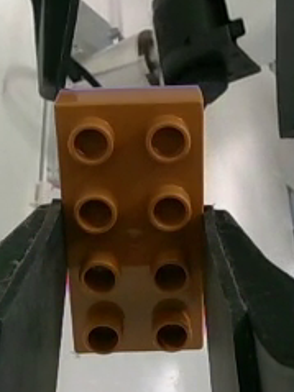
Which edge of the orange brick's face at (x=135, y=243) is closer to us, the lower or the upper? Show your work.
Normal (right, down, forward): (0.02, 0.41, -0.91)
Result: upper
